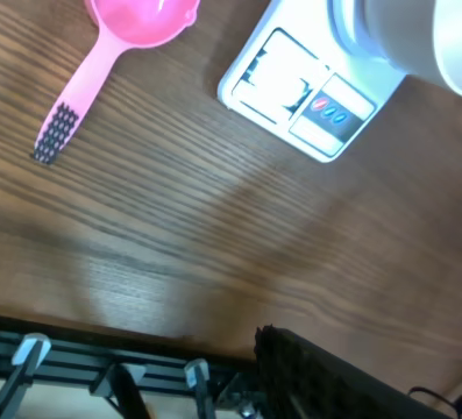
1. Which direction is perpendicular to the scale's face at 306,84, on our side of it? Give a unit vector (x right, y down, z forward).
x=0.49, y=0.54, z=-0.68
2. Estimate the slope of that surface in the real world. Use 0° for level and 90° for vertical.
6 degrees
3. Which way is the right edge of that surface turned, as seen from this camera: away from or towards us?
away from us
